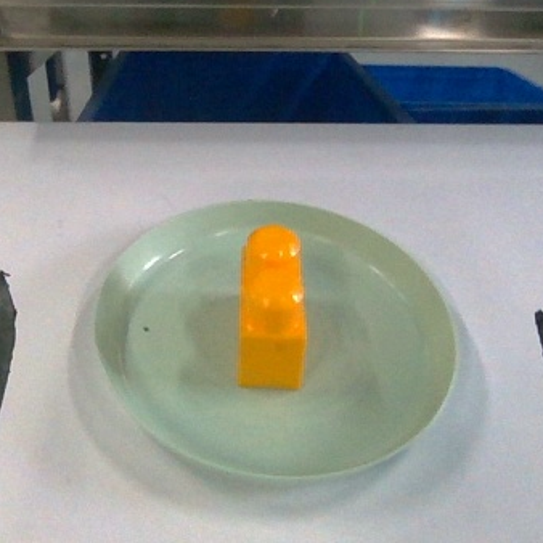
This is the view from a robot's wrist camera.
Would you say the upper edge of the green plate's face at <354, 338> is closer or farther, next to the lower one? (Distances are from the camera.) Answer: farther
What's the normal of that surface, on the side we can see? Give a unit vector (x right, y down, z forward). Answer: x=0.07, y=-0.73, z=-0.68
